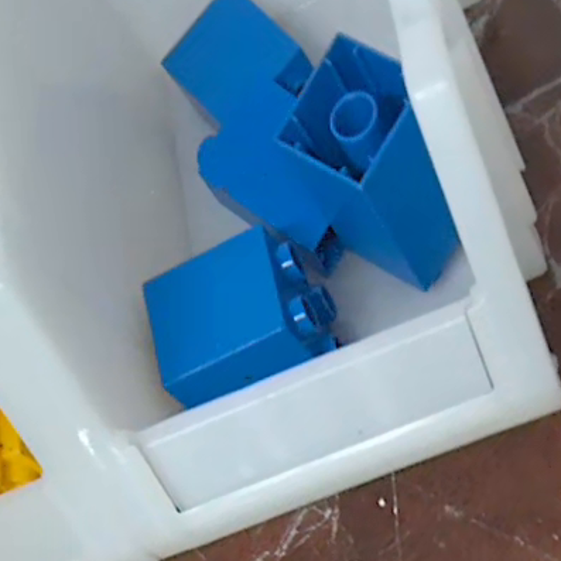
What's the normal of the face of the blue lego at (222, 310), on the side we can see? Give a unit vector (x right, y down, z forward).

[-0.50, -0.52, -0.69]

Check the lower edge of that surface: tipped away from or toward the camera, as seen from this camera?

toward

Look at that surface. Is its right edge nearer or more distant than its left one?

nearer

